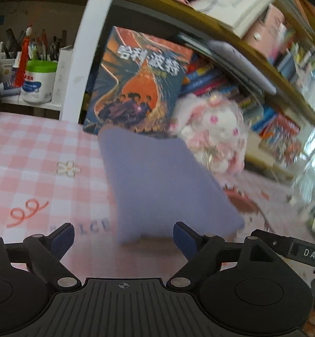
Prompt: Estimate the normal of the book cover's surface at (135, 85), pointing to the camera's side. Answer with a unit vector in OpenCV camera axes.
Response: x=0.09, y=0.36, z=-0.93

